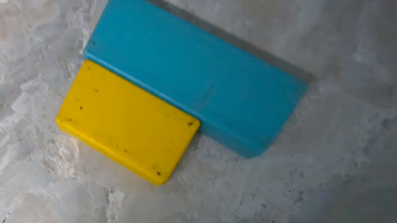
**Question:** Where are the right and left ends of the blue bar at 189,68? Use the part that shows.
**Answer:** 286,126 and 99,15

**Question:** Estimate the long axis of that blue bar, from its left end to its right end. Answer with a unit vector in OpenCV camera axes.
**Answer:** (0.83, 0.54, 0.11)

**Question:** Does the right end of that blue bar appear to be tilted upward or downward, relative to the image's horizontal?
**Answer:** Down

